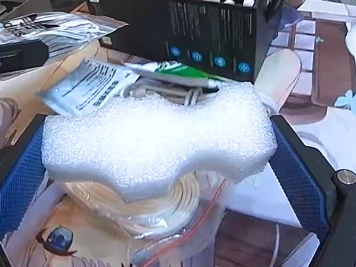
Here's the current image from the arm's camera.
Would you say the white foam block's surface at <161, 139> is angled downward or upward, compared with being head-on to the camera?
up
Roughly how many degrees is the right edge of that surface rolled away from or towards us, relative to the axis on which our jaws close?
away by 1 degree
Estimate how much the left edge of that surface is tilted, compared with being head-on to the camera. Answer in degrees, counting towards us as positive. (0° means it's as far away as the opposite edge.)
1
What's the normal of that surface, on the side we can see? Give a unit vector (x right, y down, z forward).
x=0.07, y=-0.46, z=-0.89
